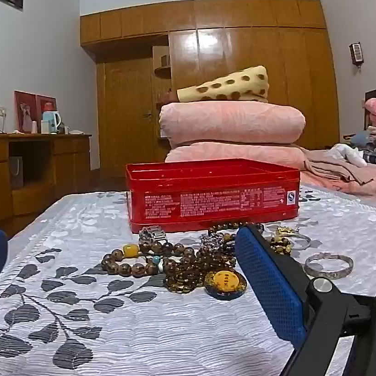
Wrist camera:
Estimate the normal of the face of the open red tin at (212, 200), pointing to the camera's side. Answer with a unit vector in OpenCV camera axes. x=0.24, y=0.15, z=-0.96
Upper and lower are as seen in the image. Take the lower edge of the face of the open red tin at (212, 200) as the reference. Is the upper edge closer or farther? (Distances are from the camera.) closer
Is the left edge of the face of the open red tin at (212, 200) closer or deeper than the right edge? closer
